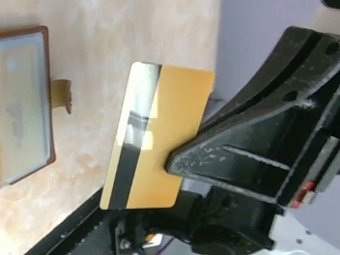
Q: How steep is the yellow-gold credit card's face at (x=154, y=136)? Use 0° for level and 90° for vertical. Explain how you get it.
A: Normal (right, down, forward): [0.54, 0.34, -0.77]
Up: [0.92, 0.14, -0.36]
Result: 34°
